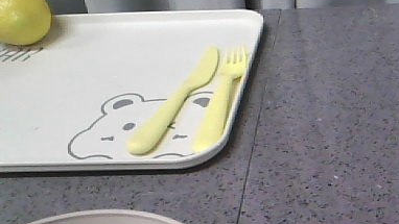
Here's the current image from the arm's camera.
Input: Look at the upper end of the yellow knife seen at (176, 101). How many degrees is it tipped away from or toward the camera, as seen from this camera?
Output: 48 deg away
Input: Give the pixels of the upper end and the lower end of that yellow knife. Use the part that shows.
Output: (220, 51) and (131, 153)
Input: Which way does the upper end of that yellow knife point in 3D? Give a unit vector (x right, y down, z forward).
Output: [0.40, -0.54, 0.74]
